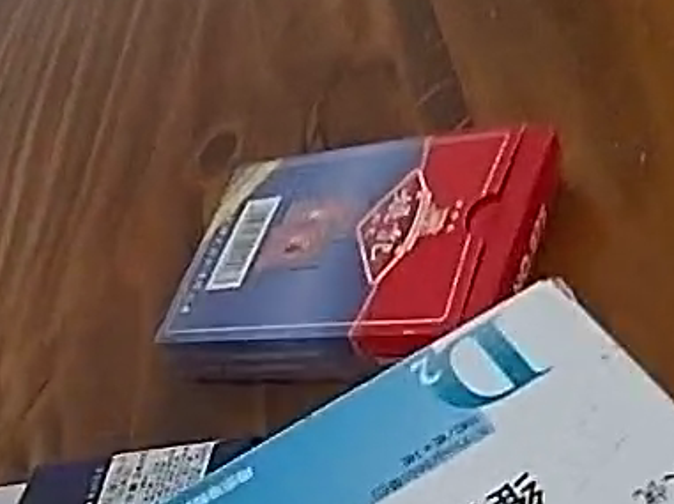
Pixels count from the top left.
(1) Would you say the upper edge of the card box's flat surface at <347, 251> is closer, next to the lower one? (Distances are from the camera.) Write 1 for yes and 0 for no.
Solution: 0
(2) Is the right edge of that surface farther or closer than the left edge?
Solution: closer
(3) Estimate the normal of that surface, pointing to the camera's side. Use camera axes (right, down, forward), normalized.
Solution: x=-0.53, y=-0.60, z=-0.60
